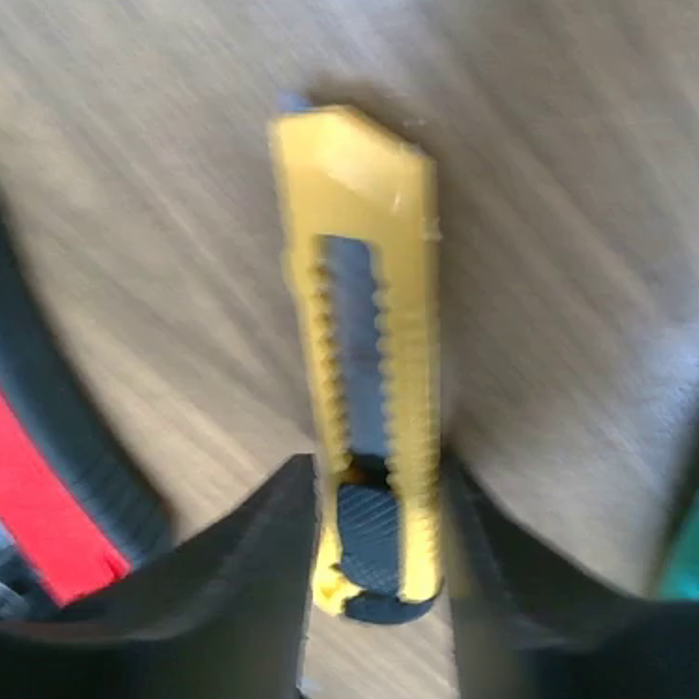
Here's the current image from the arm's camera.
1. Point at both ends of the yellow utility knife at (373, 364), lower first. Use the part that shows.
(385, 623) and (363, 100)
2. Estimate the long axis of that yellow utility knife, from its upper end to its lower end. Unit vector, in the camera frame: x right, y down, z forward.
(0.05, 0.84, 0.54)
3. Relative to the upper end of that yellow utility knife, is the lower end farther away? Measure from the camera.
yes
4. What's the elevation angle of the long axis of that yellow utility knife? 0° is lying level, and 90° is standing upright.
6°
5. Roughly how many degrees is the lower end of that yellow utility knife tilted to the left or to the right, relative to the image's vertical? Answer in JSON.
{"direction": "right", "degrees": 2}
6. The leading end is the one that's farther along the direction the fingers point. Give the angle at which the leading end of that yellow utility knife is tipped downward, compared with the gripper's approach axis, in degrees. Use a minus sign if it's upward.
-75
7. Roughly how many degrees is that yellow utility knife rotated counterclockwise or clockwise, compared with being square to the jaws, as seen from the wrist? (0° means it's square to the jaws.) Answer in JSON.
{"direction": "none", "degrees": 0}
